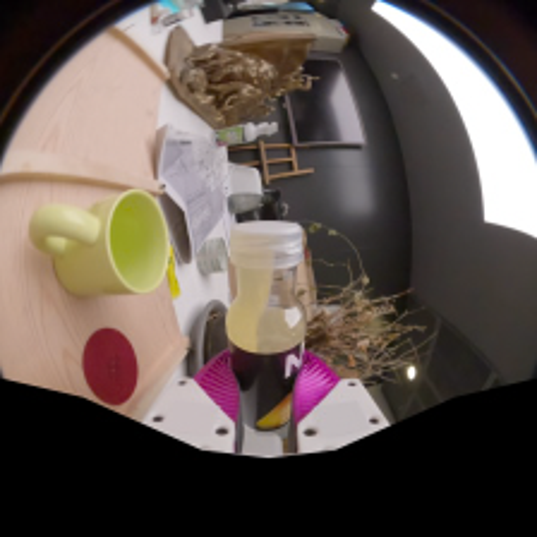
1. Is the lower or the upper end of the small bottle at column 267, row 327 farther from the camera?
Lower
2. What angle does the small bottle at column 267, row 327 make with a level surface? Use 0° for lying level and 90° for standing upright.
8°
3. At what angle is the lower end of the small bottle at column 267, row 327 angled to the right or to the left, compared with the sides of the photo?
0°
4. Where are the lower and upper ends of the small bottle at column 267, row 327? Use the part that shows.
column 267, row 430 and column 268, row 221
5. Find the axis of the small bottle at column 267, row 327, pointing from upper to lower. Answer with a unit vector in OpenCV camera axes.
[-0.01, 0.98, 0.21]
